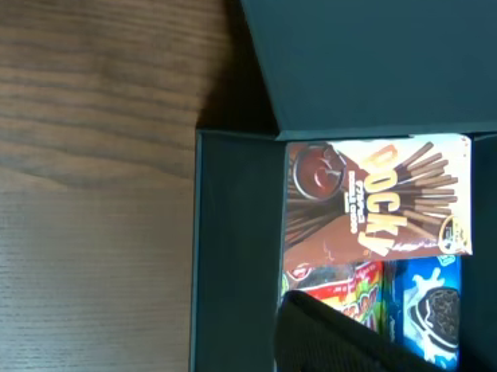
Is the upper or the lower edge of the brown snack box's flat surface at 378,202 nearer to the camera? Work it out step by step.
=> Normal (right, down, forward): x=0.49, y=0.11, z=-0.86
Result: the upper edge
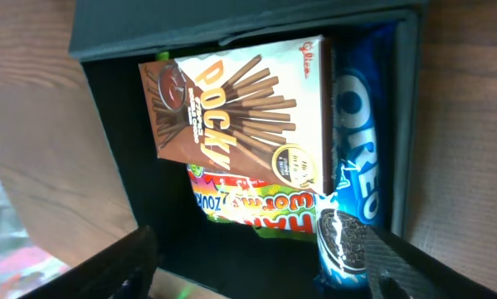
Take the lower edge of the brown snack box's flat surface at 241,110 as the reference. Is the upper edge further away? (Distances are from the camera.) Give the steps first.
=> Normal (right, down, forward): x=-0.59, y=0.29, z=-0.75
Result: nope
